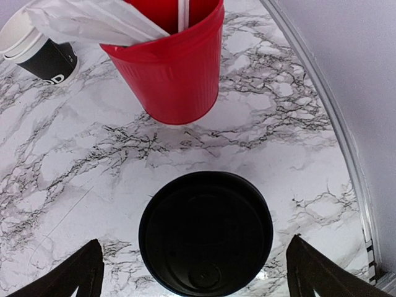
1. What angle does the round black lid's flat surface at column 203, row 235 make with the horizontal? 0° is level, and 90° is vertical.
4 deg
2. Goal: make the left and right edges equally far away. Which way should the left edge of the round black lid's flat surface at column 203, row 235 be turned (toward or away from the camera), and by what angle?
Turn it toward the camera by 1 deg
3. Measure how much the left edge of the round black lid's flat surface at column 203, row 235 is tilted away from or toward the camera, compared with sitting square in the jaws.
Away by 4 deg
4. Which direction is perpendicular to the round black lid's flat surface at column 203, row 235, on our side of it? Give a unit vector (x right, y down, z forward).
(-0.05, -0.16, -0.99)
